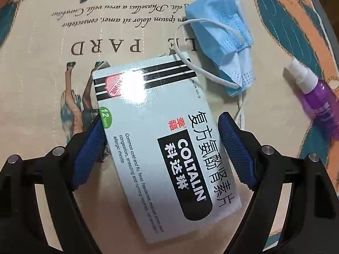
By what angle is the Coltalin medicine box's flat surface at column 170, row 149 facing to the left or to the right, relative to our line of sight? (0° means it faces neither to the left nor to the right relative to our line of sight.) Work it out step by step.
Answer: Normal (right, down, forward): x=0.12, y=-0.06, z=-0.99
Result: right by 7 deg
